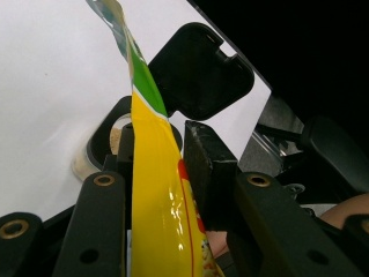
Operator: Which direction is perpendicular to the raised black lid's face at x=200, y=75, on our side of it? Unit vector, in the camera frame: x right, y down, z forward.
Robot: [-0.30, 0.64, -0.70]
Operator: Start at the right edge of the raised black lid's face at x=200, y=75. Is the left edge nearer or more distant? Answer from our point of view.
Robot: more distant
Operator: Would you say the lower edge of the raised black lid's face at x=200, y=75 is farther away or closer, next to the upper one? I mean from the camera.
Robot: farther away
